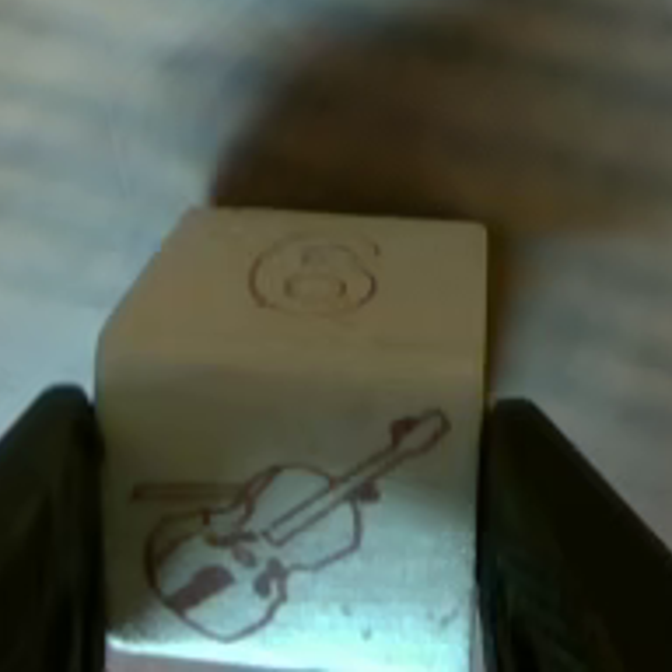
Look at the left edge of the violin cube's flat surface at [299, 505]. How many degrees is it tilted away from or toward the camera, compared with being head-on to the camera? 5° away
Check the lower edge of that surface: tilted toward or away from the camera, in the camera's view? away
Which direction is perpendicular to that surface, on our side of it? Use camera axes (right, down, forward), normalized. [-0.05, 0.38, -0.93]
